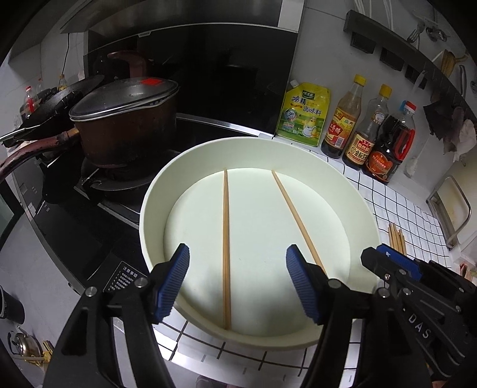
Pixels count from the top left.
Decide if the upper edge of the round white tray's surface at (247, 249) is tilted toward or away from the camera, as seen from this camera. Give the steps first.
Normal (right, down, forward): (0.13, -0.69, -0.72)
Result: away from the camera
